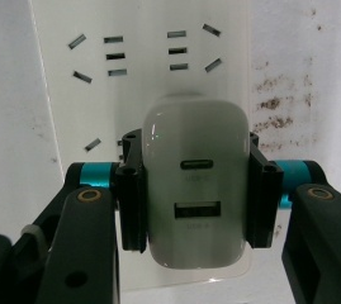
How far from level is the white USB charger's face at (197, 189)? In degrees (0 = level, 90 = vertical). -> 6 deg
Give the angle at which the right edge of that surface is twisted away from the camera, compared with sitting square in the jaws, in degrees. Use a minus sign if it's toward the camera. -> 1
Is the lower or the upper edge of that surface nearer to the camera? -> Upper
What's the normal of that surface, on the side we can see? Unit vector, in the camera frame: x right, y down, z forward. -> (0.05, 0.15, -0.99)
